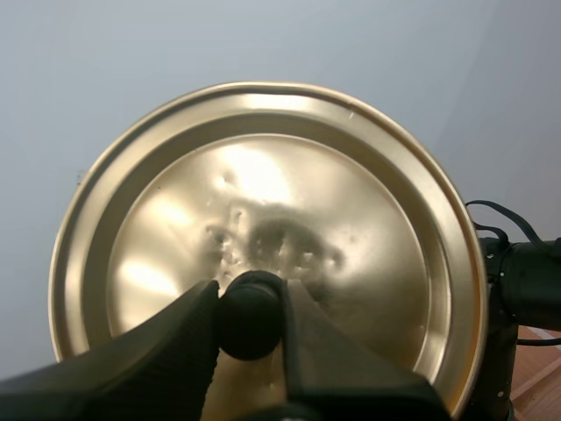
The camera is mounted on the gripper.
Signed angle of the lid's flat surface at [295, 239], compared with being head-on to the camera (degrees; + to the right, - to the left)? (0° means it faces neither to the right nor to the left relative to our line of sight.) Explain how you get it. Normal (right, down, forward): (-0.09, 0.00, -1.00)
Result: -3
